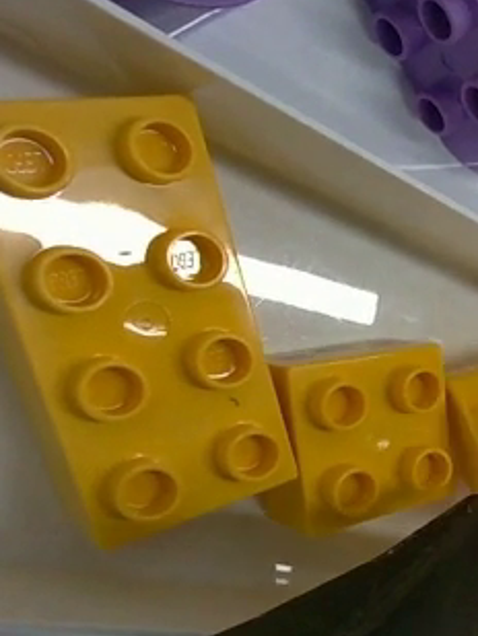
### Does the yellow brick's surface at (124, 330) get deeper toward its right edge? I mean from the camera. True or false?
true

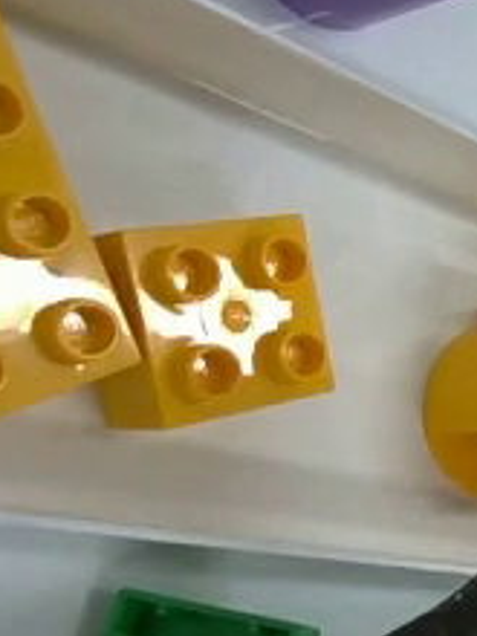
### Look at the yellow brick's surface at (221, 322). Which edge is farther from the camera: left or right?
right

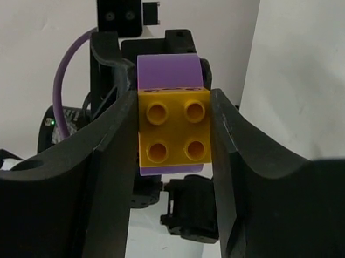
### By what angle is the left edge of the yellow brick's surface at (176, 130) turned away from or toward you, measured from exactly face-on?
0 degrees

